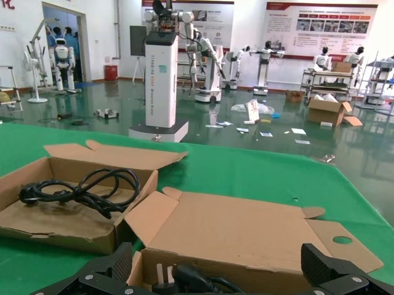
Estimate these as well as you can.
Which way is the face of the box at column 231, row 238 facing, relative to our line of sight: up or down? Up
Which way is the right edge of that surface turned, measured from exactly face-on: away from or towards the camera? Away from the camera
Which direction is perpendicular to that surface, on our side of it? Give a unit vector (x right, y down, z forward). (0.10, -0.98, -0.15)
